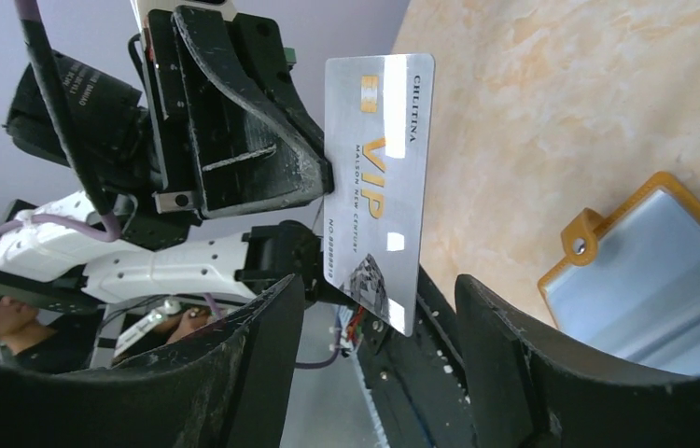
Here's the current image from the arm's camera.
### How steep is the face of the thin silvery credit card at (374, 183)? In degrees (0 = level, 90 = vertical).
25 degrees.

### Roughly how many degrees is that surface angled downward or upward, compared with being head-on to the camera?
Downward by 6 degrees.

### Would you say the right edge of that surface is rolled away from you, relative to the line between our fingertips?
No.

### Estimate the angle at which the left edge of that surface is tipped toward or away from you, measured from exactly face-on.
Away from me by 52 degrees.

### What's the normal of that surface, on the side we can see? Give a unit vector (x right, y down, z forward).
x=-0.82, y=0.12, z=-0.56

